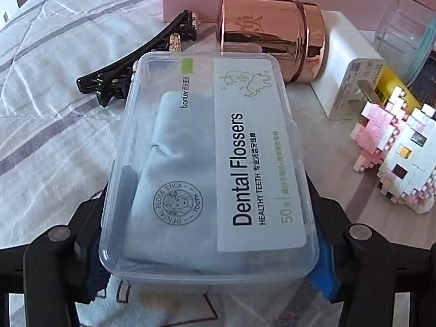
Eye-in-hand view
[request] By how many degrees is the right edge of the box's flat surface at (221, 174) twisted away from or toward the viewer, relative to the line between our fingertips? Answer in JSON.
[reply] {"direction": "away", "degrees": 4}
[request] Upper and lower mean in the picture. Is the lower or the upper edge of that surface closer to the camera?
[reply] The lower edge.
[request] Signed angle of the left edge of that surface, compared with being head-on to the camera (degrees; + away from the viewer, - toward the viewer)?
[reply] -8
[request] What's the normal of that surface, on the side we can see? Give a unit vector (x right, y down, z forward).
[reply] x=0.11, y=-0.51, z=-0.85
